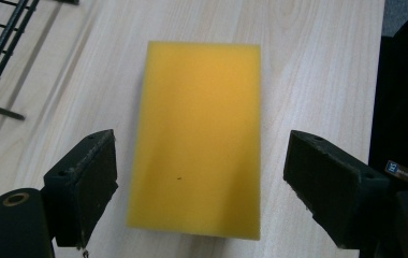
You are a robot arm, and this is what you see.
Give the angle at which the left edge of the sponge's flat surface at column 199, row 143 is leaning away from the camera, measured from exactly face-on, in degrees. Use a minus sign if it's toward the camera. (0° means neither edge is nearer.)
-3

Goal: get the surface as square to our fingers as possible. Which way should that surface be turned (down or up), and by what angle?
turn it 31° down

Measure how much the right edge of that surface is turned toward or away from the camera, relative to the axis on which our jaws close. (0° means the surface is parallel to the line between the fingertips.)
2° toward

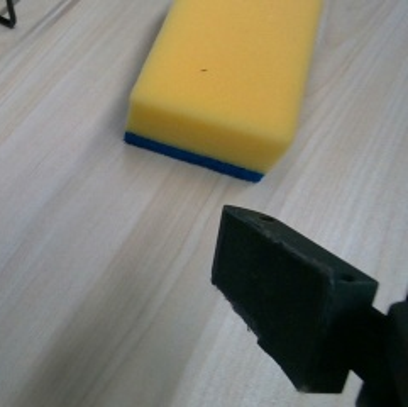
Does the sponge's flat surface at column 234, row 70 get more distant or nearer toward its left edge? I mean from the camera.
nearer

